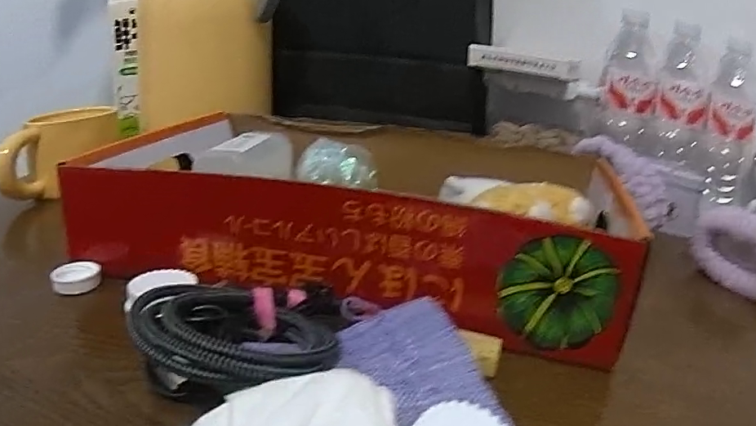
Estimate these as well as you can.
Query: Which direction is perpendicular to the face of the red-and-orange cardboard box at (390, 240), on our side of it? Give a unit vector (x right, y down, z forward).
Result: x=-0.24, y=0.30, z=-0.92
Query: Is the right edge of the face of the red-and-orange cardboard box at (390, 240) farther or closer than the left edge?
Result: closer
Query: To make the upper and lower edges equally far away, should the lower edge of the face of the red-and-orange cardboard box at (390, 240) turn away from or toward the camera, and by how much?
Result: turn it toward the camera by 20 degrees
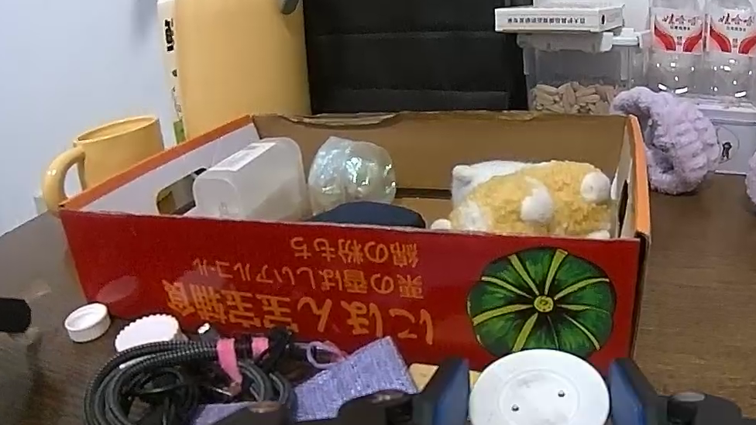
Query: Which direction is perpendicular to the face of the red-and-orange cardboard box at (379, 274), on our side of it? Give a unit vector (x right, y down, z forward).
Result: x=-0.37, y=0.39, z=-0.84
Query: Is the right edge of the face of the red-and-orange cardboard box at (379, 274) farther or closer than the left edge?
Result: closer
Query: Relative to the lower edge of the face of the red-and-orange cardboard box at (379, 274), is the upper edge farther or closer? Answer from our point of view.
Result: closer
